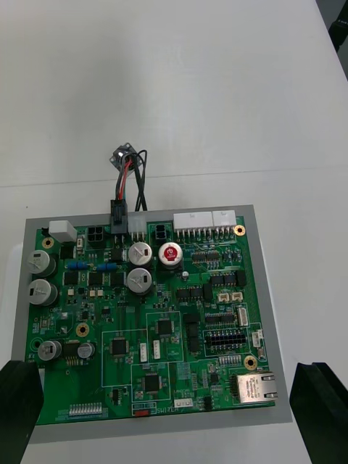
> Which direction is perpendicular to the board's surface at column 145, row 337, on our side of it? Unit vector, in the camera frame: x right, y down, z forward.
(0.01, -0.33, -0.94)
